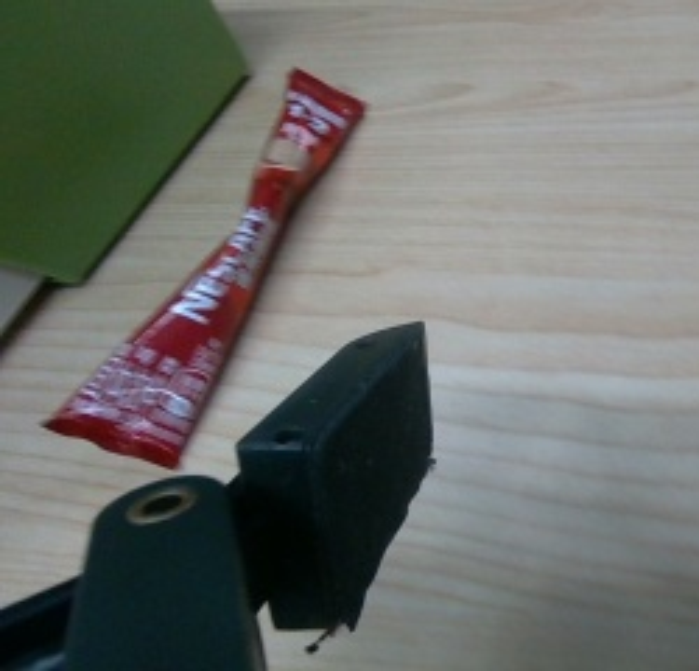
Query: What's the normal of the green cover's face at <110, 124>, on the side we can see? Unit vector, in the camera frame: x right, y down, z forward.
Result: [0.86, 0.03, -0.51]
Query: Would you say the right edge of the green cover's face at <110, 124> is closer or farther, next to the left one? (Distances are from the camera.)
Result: Farther.
